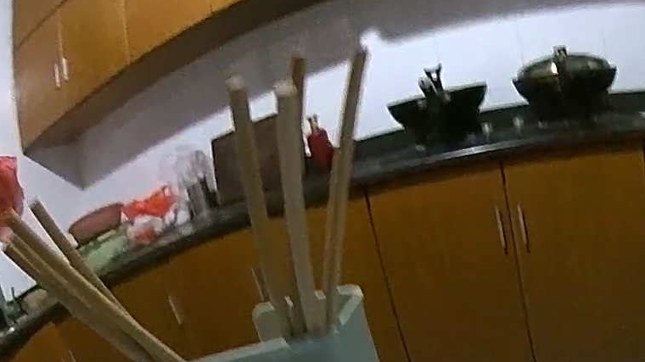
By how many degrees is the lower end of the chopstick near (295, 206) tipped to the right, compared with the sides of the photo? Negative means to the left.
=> 6
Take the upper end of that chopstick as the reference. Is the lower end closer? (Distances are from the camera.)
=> No
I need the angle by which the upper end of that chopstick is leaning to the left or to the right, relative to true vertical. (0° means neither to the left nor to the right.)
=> Right by 8°
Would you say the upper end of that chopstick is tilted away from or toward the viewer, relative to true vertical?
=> Toward
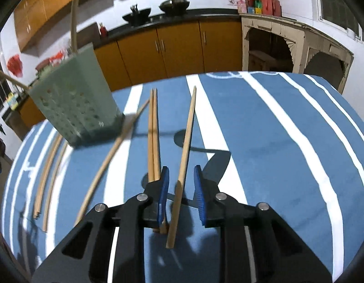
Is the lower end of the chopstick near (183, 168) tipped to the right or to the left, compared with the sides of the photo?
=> Left
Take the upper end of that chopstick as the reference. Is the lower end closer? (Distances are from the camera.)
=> Yes
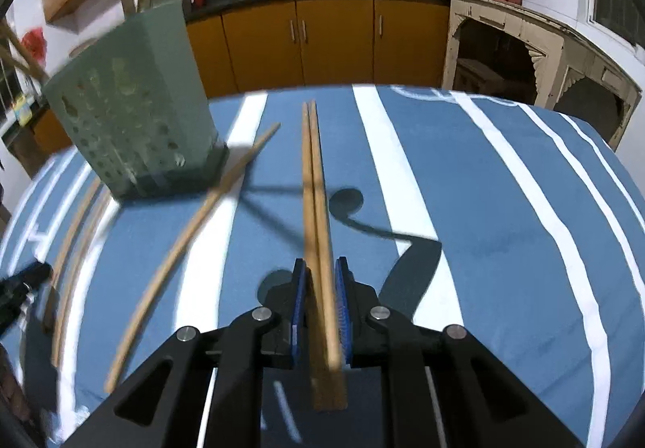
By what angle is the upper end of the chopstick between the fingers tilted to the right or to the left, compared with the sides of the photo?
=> Left by 4°
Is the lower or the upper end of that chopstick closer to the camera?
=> Lower
